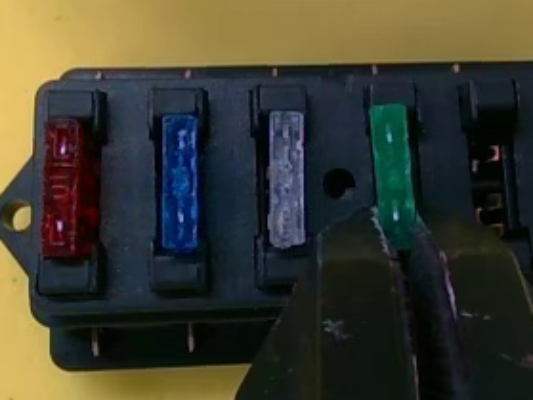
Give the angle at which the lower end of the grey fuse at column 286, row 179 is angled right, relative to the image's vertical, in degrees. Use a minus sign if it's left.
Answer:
0
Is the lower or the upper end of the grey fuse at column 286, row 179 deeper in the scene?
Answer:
Upper.
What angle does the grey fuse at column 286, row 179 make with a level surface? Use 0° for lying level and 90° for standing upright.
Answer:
0°.
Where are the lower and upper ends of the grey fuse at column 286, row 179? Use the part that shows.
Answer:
column 286, row 249 and column 287, row 109
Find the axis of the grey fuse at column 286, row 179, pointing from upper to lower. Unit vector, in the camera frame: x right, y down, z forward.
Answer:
x=-0.01, y=0.99, z=-0.17
